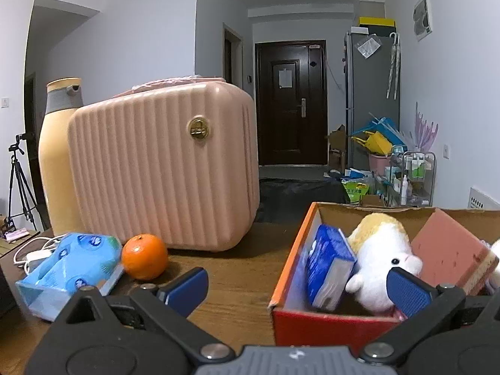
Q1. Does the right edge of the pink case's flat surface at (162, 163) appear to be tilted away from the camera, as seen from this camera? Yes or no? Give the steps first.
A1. Normal (right, down, forward): x=-0.21, y=0.27, z=-0.94
Result: No.

